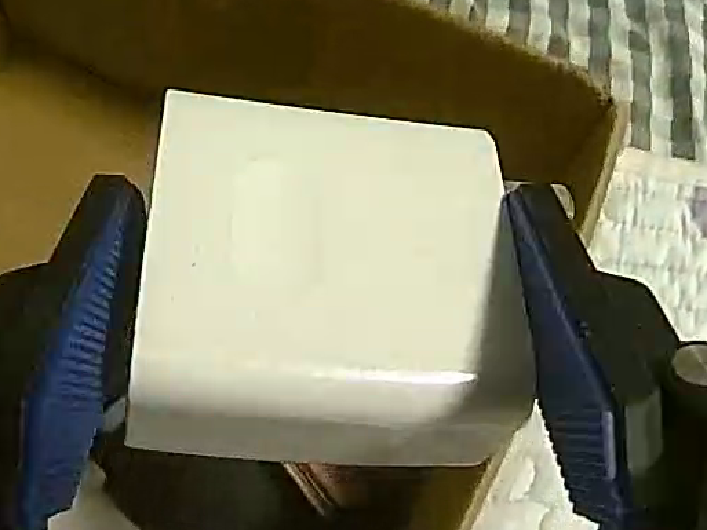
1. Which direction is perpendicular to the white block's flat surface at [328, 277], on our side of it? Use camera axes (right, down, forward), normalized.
[0.20, -0.35, -0.91]
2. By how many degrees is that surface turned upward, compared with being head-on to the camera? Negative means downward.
20
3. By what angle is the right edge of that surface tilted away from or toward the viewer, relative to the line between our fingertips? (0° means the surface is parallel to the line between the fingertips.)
away from the viewer by 9°
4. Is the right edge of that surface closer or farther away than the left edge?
farther away
